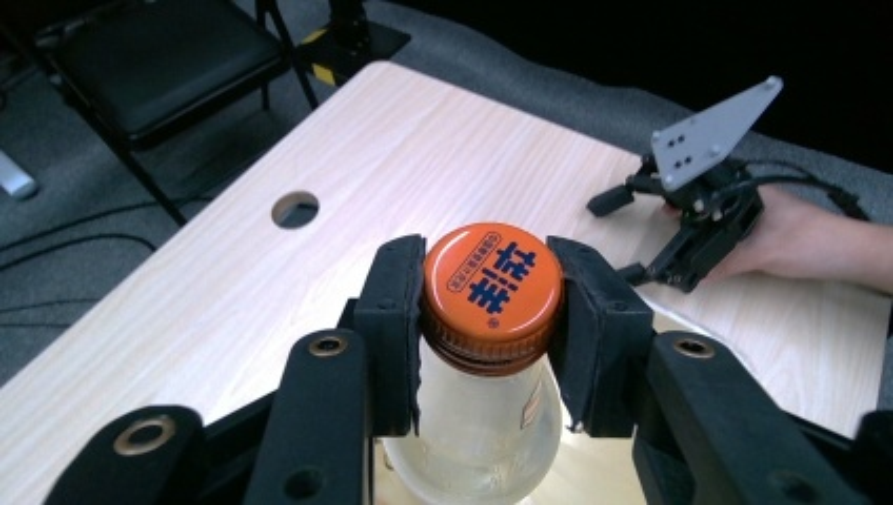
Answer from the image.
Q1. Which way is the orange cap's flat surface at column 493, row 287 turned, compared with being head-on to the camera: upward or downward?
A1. Up.

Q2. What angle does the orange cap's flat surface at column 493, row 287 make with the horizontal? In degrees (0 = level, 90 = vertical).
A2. 5°.

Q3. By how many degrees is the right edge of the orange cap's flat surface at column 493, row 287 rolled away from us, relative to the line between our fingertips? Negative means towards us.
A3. -1

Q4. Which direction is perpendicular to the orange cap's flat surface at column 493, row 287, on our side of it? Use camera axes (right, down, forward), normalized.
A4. x=-0.02, y=-0.62, z=-0.78

